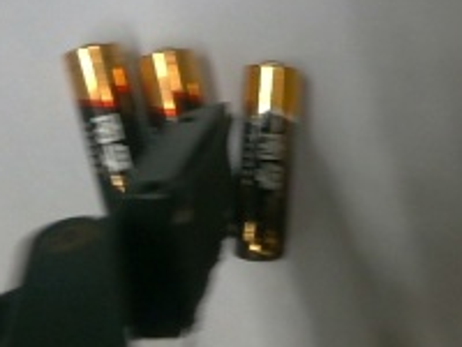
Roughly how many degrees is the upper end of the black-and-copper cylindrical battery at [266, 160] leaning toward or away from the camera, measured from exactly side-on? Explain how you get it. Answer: Ends: upper [274, 63]; lower [256, 260]
Axis, lower to upper (right, down, forward): (0.08, -0.99, -0.11)
Result: 5 degrees toward
